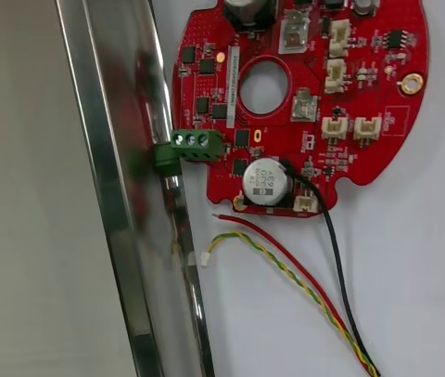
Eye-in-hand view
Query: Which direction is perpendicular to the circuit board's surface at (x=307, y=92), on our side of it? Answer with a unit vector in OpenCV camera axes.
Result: x=-0.30, y=-0.05, z=-0.95
